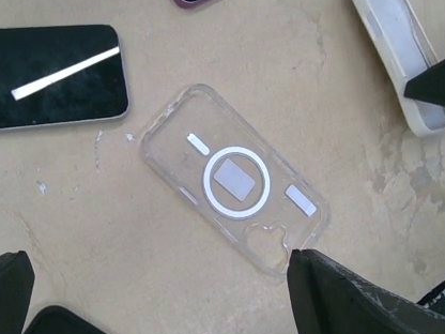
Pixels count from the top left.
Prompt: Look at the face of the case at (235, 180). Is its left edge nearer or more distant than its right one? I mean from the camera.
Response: Nearer

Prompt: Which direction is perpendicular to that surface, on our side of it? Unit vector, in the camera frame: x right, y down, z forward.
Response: (0.37, -0.15, -0.92)

